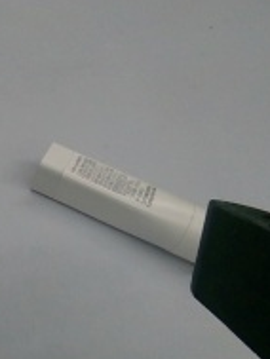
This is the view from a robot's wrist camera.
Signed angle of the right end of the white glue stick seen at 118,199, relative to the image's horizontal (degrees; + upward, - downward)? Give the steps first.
Ends: right 205,241; left 40,162
Result: -26
